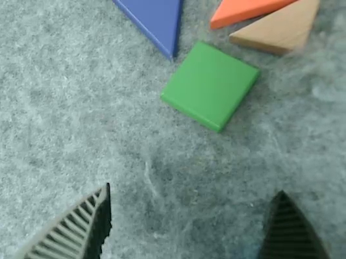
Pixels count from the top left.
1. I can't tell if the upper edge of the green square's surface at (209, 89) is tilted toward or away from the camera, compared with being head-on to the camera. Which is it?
away
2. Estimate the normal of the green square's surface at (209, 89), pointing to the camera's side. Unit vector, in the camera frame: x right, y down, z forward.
x=-0.12, y=-0.26, z=-0.96
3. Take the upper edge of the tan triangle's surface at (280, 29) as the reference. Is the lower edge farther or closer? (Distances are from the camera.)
closer
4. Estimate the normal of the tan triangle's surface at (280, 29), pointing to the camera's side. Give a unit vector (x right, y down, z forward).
x=-0.12, y=-0.23, z=-0.96
